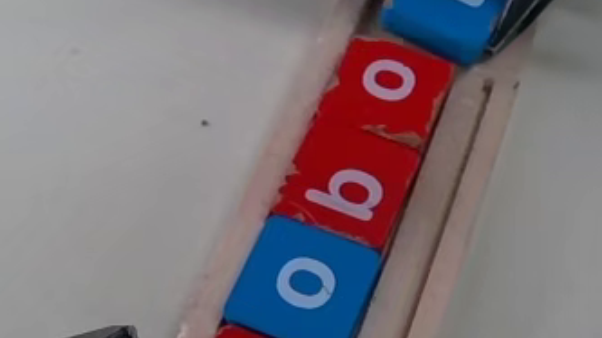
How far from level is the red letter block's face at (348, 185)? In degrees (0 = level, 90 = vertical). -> 2°
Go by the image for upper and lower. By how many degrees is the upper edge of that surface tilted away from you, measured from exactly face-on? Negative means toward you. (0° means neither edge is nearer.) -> 31
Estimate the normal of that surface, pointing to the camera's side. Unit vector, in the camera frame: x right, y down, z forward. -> x=0.00, y=-0.53, z=-0.85
